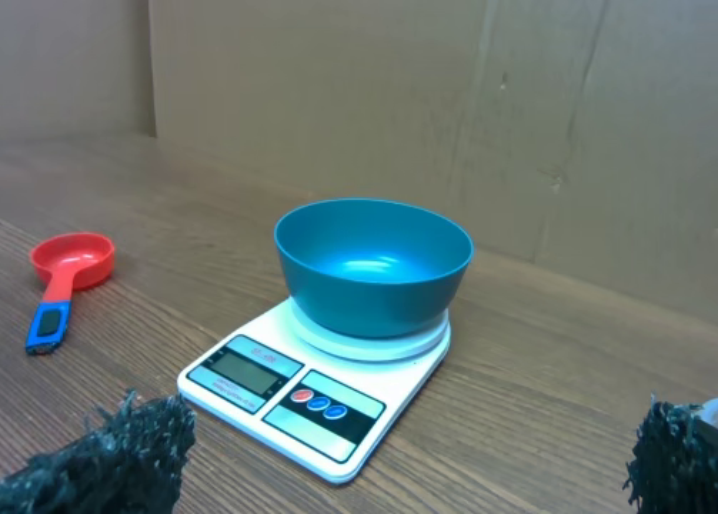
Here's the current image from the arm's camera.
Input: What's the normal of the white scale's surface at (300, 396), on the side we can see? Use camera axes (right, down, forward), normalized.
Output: (0.02, -0.85, -0.53)
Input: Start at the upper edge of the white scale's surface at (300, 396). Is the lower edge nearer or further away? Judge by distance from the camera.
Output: Nearer
